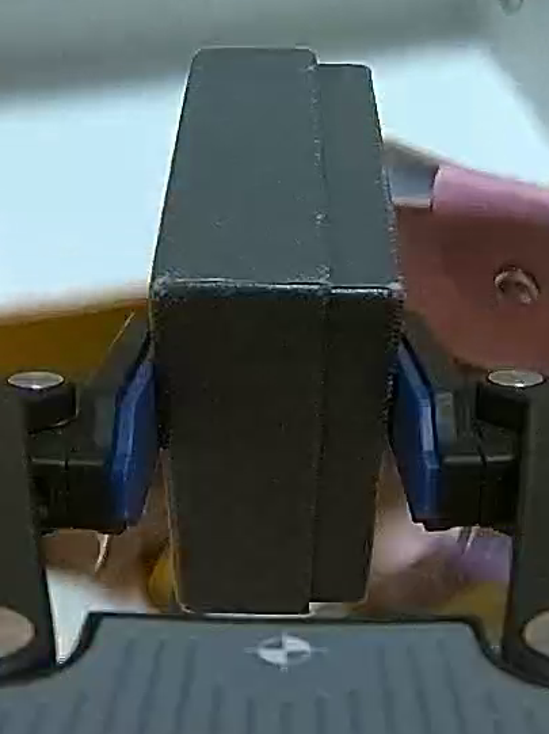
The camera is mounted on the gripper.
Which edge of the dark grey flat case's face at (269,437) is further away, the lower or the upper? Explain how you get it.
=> Normal (right, down, forward): (-0.04, 0.57, -0.82)
Result: lower
